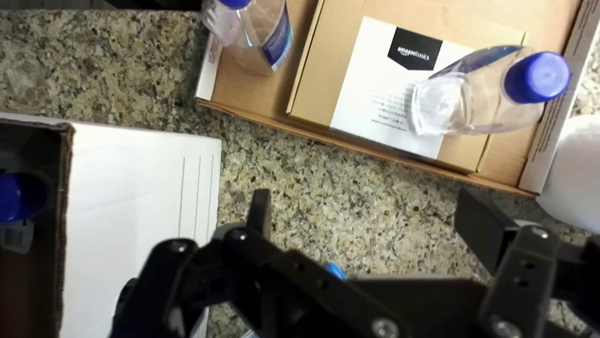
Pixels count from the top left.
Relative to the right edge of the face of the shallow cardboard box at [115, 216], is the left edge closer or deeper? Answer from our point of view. Closer
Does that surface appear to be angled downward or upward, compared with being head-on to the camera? Down
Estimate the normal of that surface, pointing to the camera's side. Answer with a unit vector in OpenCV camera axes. [0.99, 0.10, -0.07]
